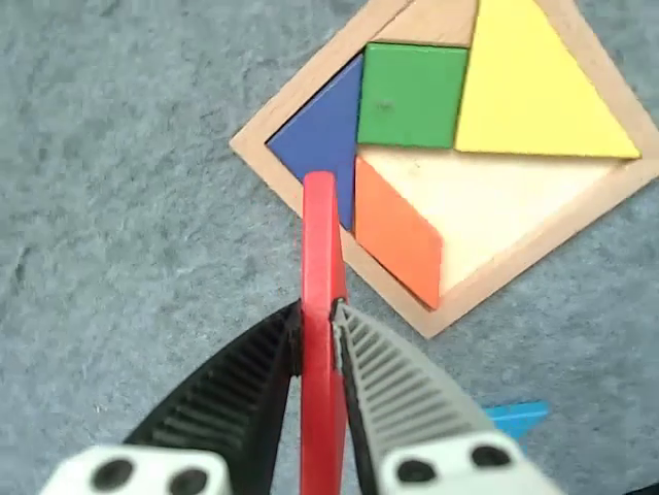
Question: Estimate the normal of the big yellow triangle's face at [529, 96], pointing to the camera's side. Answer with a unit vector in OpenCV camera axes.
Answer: x=-0.02, y=0.39, z=-0.92

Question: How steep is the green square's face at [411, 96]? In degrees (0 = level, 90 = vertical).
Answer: 1°

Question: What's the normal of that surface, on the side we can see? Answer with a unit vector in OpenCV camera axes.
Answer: x=-0.05, y=0.40, z=-0.91

